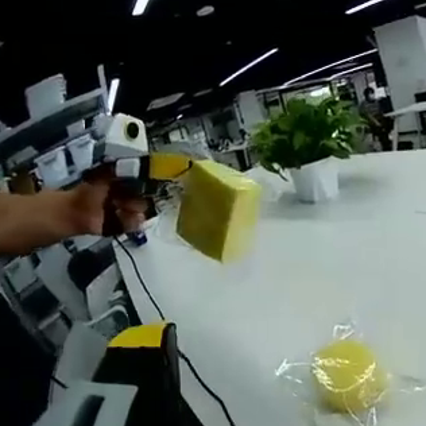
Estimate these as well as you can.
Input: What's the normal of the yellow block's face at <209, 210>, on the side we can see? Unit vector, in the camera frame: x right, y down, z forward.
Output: x=-0.66, y=0.08, z=-0.74
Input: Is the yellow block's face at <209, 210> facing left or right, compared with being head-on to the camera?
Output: Left.
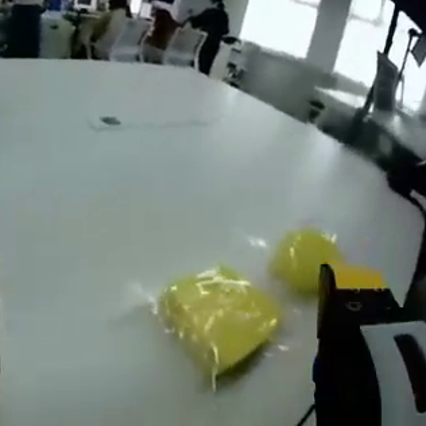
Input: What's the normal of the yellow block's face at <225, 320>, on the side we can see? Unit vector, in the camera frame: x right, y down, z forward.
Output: x=0.34, y=-0.72, z=-0.60
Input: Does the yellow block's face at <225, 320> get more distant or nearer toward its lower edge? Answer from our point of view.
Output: Nearer.
